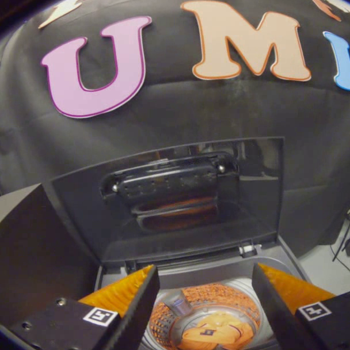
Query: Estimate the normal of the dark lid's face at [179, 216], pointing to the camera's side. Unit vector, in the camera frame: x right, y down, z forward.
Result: x=0.05, y=0.34, z=-0.94
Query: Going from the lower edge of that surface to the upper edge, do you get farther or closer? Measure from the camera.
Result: Closer
